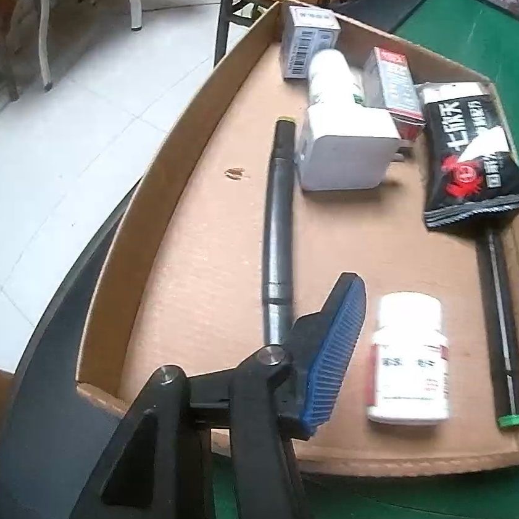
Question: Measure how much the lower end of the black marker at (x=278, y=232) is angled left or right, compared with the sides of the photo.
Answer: Left by 1°.

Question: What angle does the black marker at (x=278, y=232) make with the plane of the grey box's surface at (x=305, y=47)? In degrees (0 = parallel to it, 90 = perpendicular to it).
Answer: 76°.

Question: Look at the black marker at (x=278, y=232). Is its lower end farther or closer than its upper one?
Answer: Closer.

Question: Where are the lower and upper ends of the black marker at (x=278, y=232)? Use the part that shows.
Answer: (x=281, y=346) and (x=286, y=118)

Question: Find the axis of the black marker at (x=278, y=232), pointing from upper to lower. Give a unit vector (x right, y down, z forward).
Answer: [-0.04, 0.89, -0.45]

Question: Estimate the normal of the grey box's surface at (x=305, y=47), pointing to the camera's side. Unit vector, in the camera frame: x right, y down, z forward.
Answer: [0.18, 0.84, -0.51]

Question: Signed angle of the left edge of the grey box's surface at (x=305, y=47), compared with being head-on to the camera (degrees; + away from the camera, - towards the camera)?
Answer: -12

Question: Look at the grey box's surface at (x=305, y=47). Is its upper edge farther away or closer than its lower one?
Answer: Closer.

